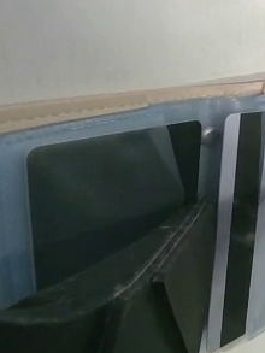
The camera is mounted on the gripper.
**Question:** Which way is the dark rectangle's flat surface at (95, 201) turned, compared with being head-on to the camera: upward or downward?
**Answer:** Down

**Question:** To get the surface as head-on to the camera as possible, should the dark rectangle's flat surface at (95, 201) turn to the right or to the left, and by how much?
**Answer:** Turn it left by 28°

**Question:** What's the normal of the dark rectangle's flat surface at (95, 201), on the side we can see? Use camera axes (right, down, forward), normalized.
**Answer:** [0.50, 0.24, -0.83]

